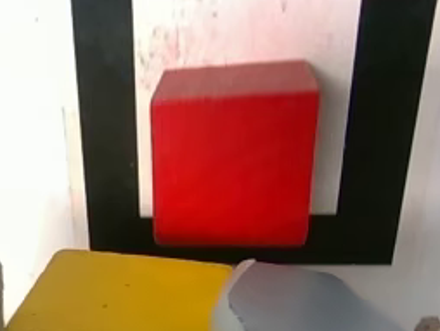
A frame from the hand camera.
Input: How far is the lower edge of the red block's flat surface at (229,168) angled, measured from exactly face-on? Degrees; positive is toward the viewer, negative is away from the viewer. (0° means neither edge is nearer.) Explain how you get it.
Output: Normal (right, down, forward): (-0.01, 0.39, -0.92)
Result: -23
